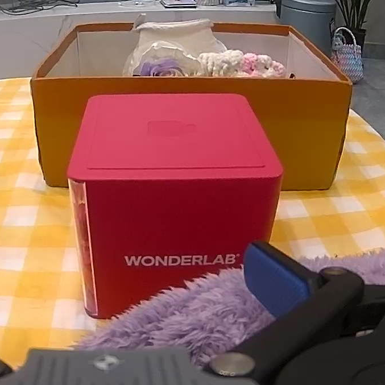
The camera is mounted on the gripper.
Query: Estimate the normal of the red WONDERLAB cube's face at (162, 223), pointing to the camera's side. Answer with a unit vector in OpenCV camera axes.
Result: x=0.09, y=0.56, z=-0.82
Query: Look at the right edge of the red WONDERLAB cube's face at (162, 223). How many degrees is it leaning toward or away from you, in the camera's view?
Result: 2 deg away.
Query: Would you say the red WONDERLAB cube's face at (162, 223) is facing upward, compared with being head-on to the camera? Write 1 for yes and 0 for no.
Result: 0
